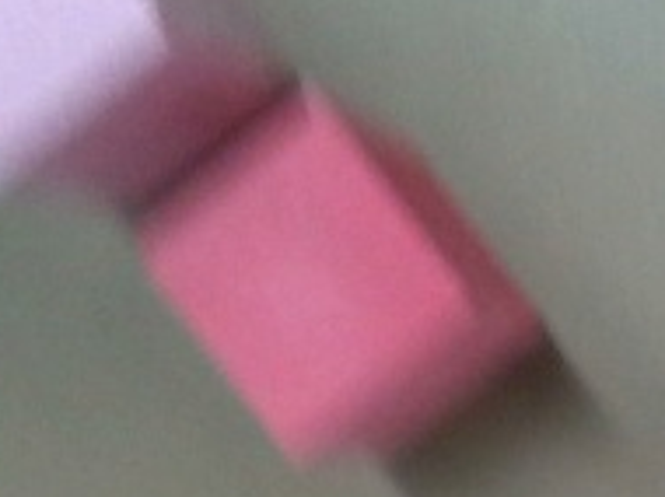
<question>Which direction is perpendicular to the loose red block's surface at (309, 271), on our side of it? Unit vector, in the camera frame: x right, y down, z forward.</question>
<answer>x=-0.40, y=-0.09, z=-0.91</answer>
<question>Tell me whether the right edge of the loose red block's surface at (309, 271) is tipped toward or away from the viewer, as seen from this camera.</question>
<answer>Toward</answer>
